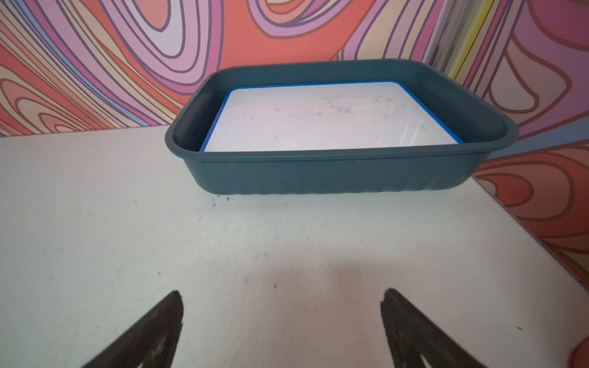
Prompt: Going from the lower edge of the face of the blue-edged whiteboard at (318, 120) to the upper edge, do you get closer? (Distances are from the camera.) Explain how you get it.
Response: Normal (right, down, forward): [0.00, -0.71, -0.70]
Result: no

